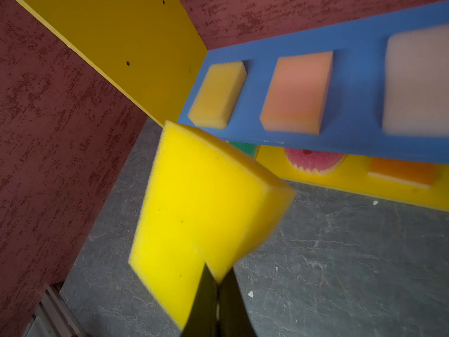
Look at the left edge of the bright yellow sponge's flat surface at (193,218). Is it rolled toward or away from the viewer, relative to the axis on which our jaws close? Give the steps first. Normal (right, down, forward): x=-0.60, y=0.01, z=-0.80
Line between the fingertips: x=1.00, y=-0.01, z=0.06
Result: away from the viewer
